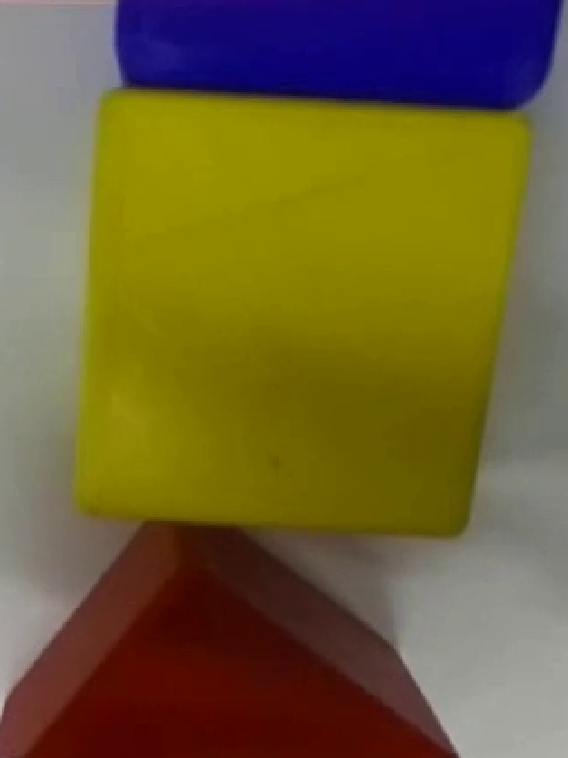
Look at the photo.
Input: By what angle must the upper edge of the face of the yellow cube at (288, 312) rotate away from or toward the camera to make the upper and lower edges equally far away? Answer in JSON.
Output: {"turn": "away", "degrees": 4}
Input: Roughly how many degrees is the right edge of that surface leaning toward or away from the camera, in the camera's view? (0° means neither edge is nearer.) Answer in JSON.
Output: {"direction": "away", "degrees": 6}
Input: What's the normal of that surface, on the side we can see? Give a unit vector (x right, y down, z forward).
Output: (0.09, 0.11, -0.99)
